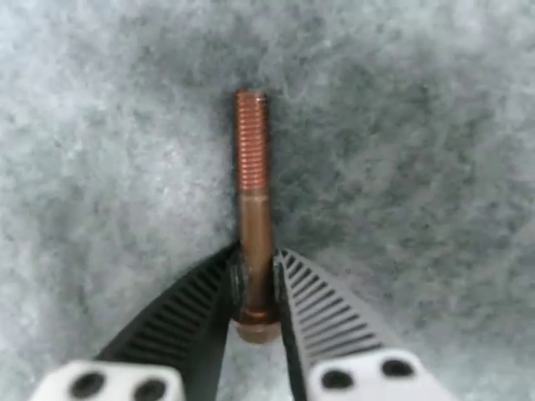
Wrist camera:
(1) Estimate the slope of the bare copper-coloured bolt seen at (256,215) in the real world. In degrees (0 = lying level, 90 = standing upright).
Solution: 2 deg
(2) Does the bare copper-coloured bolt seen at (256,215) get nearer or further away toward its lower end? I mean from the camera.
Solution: further away
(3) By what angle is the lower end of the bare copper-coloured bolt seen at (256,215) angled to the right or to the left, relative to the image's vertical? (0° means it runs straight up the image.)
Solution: 2 deg right
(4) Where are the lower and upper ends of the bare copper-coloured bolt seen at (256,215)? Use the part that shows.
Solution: (261,343) and (251,90)
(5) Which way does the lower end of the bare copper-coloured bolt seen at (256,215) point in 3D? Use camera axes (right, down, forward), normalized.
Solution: x=0.03, y=0.95, z=0.32
